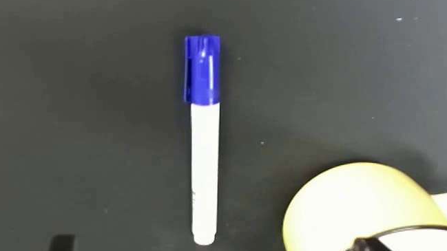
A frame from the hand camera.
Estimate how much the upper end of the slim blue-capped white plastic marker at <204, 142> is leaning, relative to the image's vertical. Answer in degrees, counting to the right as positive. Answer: -1
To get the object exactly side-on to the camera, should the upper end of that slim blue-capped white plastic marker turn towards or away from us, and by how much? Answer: Turn it away from us by 24°.
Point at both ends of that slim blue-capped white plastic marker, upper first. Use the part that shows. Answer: <202, 35> and <206, 244>
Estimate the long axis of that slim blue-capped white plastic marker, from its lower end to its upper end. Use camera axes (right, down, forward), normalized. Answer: x=-0.01, y=-0.93, z=-0.36
